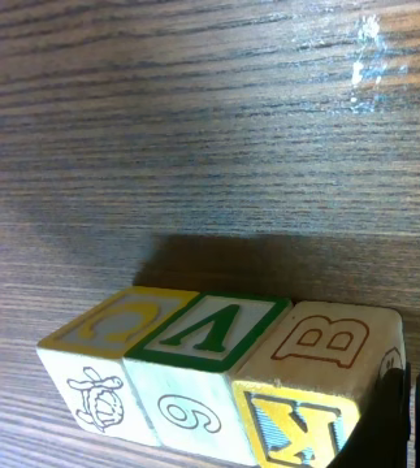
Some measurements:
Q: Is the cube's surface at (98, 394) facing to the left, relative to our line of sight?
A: Yes.
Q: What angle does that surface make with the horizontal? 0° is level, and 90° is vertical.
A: 2 deg.
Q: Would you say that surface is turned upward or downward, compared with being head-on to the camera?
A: Downward.
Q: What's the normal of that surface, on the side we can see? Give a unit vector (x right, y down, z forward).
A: [-0.62, 0.40, -0.68]
